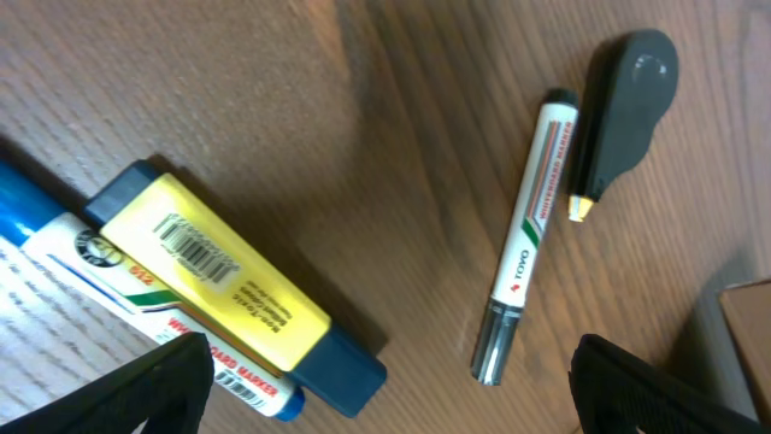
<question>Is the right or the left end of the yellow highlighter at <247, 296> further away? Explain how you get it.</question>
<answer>Ends: left <111, 180>; right <370, 399>
Axis, right to left (right, down, forward): [-0.63, -0.70, -0.33]
Result: right</answer>
